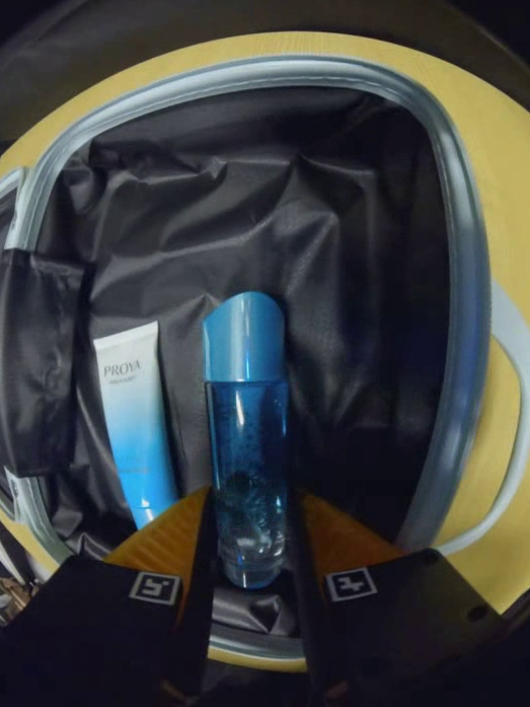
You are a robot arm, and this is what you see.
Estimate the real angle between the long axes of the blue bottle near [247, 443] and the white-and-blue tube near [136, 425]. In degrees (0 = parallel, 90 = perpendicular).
11°

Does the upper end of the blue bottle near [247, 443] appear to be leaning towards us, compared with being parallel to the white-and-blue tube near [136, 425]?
yep

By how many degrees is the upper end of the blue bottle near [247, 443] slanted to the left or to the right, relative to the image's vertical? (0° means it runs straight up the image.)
left by 4°

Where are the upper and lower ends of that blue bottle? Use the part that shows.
[237, 292] and [259, 590]

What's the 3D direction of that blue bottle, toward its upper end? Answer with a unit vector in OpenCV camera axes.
[-0.06, -1.00, 0.06]

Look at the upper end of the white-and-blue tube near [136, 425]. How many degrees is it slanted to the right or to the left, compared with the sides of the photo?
left by 9°

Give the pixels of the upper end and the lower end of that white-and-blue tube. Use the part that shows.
[126, 321] and [158, 526]

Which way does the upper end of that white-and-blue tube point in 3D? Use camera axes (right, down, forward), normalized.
[-0.18, -0.96, 0.21]

